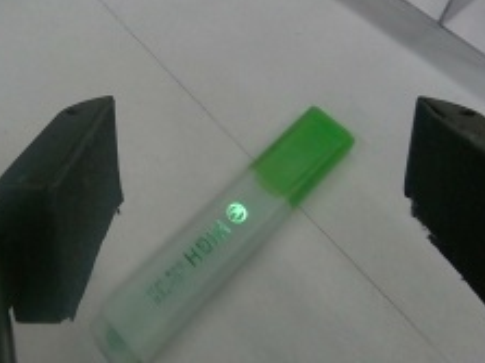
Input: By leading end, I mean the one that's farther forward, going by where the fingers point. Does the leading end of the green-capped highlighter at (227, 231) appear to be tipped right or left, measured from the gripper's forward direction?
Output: right
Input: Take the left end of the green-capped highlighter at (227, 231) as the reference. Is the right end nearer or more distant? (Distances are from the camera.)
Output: more distant
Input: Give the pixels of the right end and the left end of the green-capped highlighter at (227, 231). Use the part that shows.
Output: (337, 122) and (103, 353)
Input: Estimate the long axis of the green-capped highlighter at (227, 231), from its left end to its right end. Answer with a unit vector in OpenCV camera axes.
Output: x=0.70, y=-0.67, z=0.24
